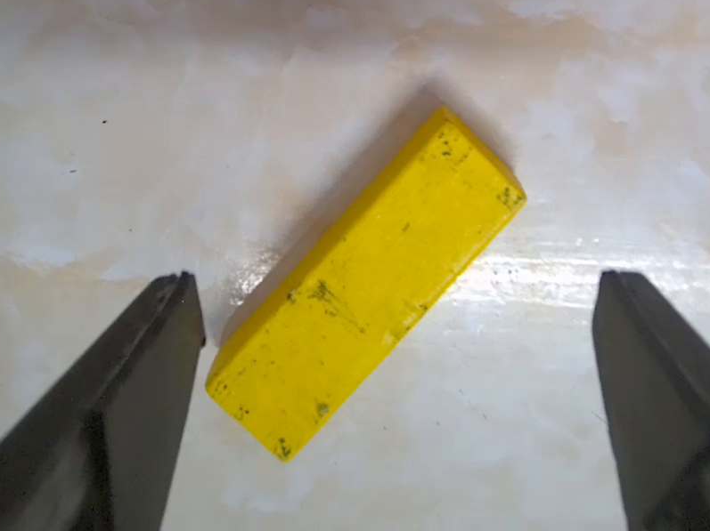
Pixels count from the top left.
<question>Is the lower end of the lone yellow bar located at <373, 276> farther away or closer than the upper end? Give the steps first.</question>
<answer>Ends: lower <236, 434>; upper <487, 145>
Axis, upper to lower (right, down, forward): [-0.66, 0.65, 0.38]
Result: farther away</answer>
